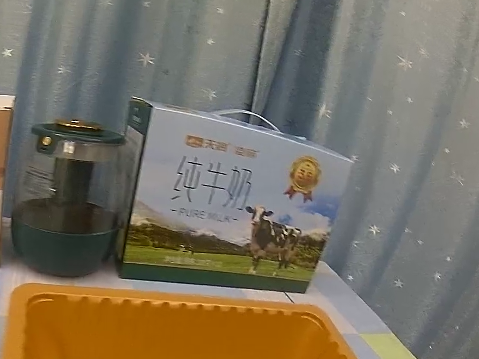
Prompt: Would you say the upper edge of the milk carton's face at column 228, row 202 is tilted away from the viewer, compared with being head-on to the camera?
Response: no

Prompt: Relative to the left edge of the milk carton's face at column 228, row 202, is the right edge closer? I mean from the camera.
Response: no

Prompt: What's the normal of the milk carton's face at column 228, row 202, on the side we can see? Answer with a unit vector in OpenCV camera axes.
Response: [0.41, 0.25, -0.88]

